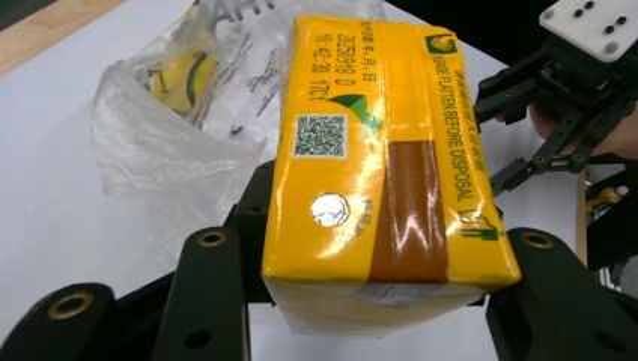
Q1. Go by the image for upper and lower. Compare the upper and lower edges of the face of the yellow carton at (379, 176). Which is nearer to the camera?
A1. Lower.

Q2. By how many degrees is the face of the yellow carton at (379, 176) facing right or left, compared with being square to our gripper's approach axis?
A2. 3 degrees right.

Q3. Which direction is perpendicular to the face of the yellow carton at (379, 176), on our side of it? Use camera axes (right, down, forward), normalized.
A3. (0.04, -0.42, -0.91)

